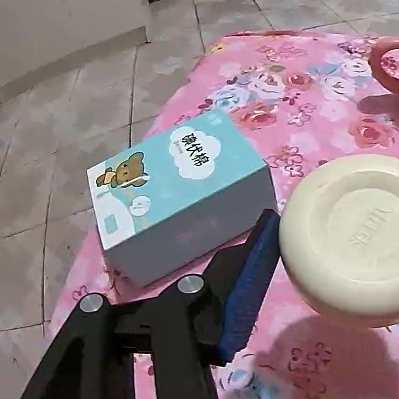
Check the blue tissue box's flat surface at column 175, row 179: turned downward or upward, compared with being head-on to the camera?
Upward
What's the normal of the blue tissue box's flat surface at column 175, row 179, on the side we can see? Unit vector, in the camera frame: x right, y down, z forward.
x=-0.27, y=-0.60, z=-0.75
